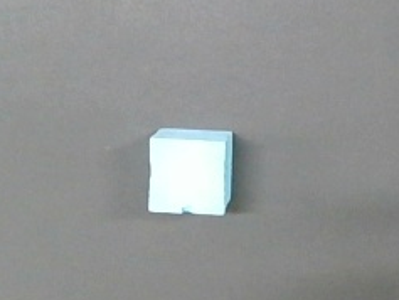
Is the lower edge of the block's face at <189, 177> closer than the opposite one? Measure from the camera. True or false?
false
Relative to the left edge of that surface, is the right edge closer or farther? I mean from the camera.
closer
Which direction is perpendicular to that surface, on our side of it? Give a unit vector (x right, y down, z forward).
[-0.16, 0.14, -0.98]
